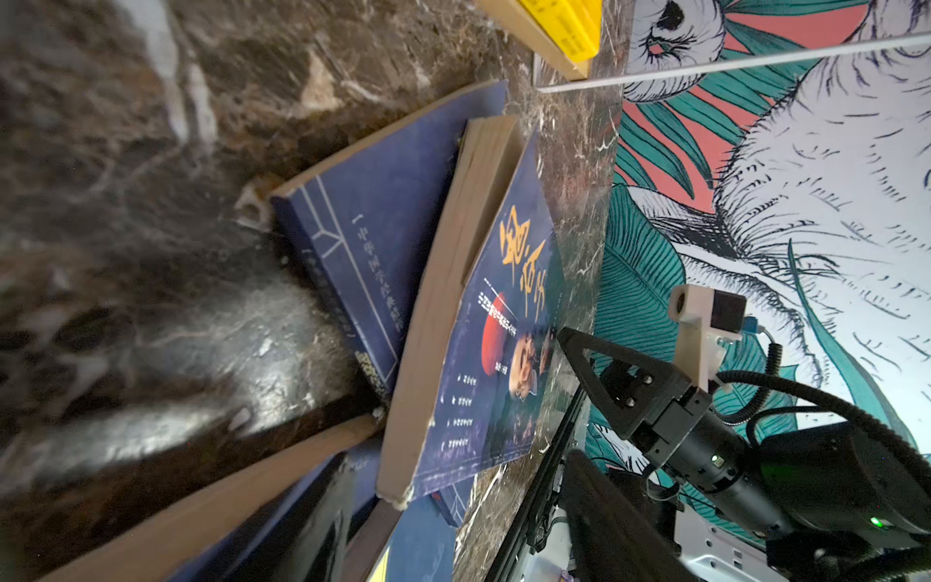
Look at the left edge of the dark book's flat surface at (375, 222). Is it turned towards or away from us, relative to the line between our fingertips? Towards
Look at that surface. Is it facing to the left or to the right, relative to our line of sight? Right
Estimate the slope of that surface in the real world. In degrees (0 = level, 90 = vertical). 2 deg
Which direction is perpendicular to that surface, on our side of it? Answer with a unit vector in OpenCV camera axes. (0.87, 0.14, -0.48)
